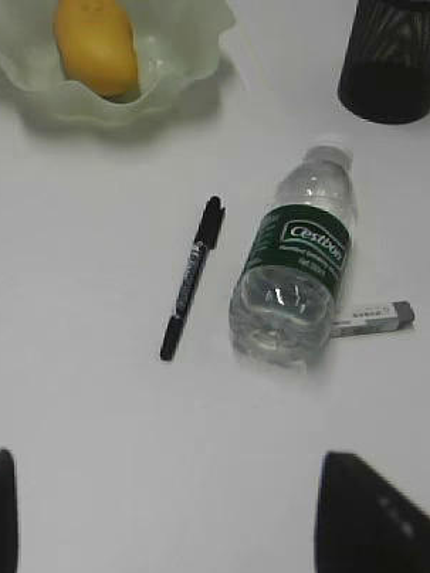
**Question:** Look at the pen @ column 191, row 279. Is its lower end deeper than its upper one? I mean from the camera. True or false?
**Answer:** False.

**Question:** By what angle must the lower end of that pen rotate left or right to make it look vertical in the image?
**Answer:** Turn it 19 deg right.

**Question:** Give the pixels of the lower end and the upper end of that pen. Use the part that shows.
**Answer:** column 164, row 360 and column 218, row 197

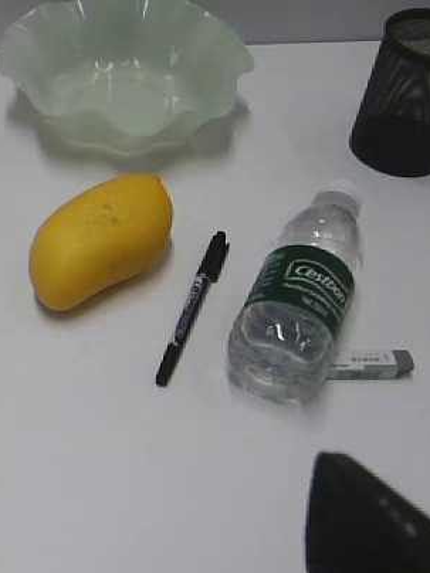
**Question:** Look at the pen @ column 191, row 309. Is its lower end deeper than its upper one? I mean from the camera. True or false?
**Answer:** False.

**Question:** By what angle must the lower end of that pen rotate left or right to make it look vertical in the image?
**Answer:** Turn it 23 deg right.

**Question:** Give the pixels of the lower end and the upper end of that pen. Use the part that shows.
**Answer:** column 158, row 384 and column 224, row 232

